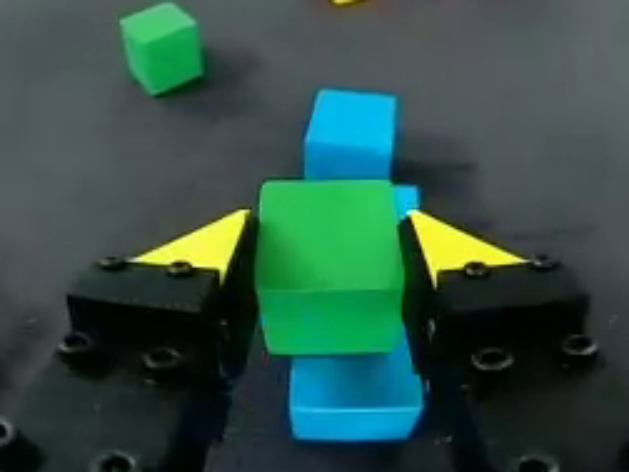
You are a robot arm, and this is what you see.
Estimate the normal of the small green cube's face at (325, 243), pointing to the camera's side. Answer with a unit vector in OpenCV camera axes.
[-0.03, -0.60, -0.80]

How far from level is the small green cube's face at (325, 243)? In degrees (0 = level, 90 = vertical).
1 deg.

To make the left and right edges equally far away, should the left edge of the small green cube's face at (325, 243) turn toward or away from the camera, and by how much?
Turn it 1 deg toward the camera.

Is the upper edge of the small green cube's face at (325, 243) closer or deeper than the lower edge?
Deeper.

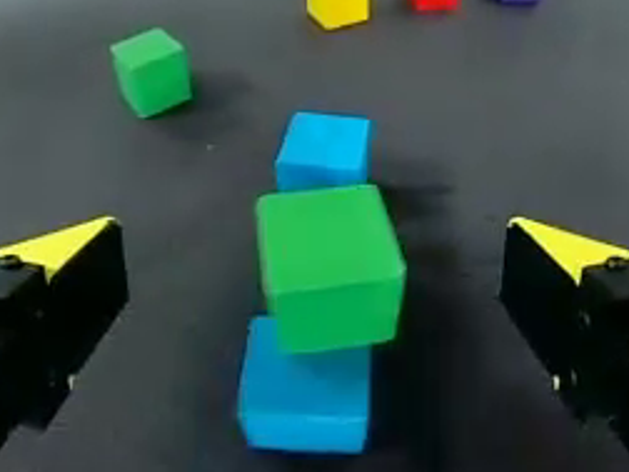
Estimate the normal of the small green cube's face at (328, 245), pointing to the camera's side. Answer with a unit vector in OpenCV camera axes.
[-0.07, -0.69, -0.72]

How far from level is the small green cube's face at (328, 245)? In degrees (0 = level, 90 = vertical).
4 deg.

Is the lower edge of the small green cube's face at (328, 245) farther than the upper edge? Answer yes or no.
No.

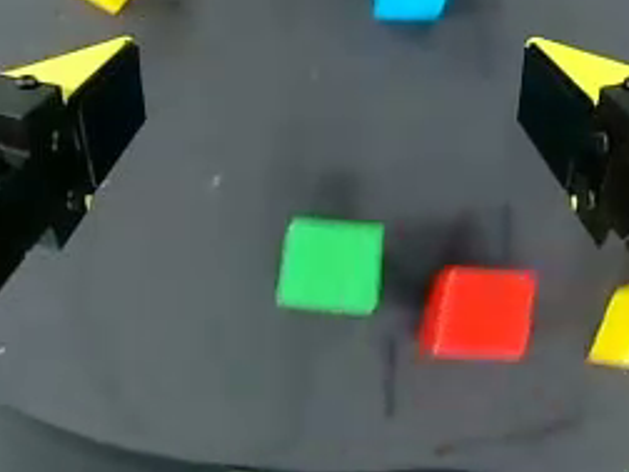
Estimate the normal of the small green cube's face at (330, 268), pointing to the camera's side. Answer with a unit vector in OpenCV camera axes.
[-0.01, -0.17, -0.99]

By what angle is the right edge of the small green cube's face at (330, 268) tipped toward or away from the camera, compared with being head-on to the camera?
1 deg away from the camera.

